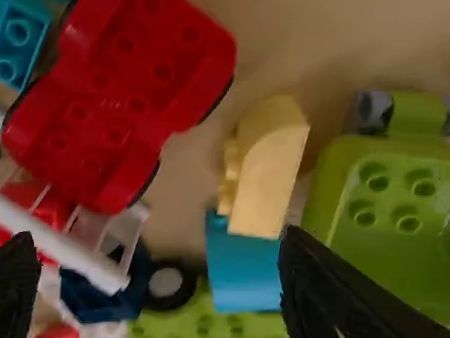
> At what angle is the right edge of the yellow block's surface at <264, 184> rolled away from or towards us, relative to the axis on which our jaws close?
10 deg towards
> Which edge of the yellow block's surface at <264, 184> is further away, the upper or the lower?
lower
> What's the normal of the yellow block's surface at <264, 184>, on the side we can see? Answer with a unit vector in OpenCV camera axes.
[0.00, 0.48, -0.88]
